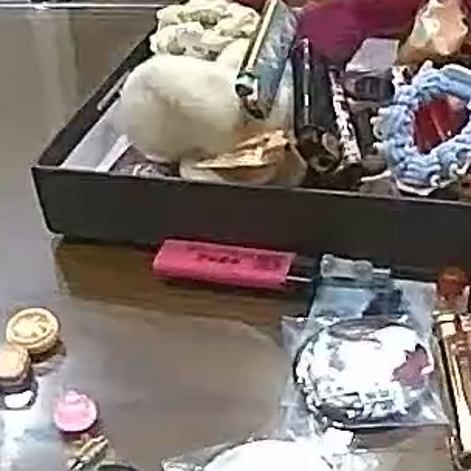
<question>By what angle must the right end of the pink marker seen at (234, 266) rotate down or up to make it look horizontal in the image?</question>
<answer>Turn it 7 deg up.</answer>
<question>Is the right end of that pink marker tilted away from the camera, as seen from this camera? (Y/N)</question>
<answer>N</answer>
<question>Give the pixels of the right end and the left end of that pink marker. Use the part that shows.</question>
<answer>(315, 276) and (153, 256)</answer>
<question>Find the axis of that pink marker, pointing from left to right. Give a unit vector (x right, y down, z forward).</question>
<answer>x=0.95, y=0.11, z=-0.31</answer>
